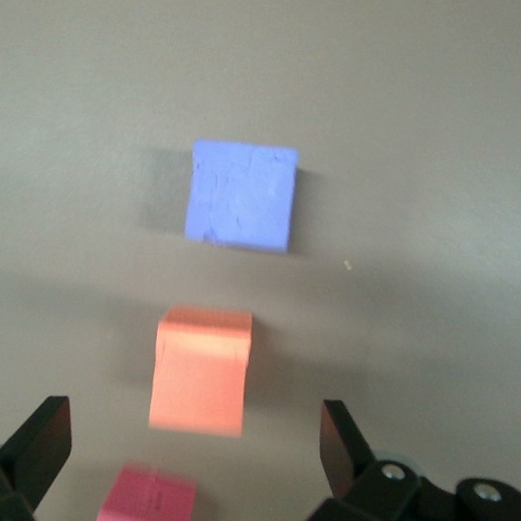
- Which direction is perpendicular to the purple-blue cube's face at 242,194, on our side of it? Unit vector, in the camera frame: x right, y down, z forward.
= x=0.03, y=0.10, z=-0.99
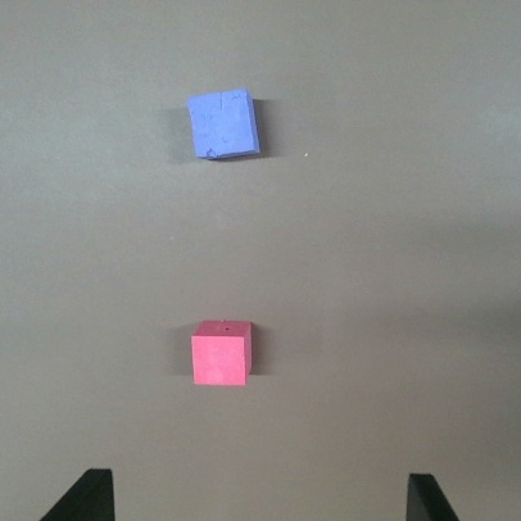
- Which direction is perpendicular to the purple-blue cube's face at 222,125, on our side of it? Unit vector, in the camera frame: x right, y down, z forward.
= x=-0.09, y=0.16, z=-0.98
